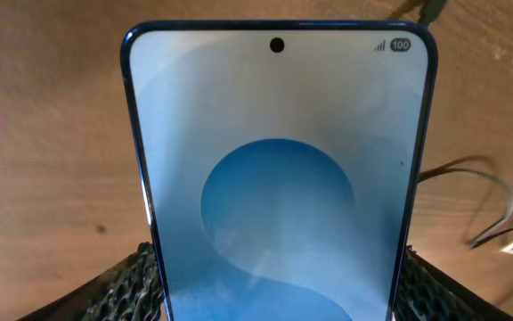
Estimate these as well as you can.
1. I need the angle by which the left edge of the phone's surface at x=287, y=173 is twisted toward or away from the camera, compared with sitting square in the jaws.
Away by 3°.
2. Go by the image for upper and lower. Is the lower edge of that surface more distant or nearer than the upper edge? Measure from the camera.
More distant.
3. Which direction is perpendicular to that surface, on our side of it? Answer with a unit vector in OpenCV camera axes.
(-0.14, 0.31, -0.94)
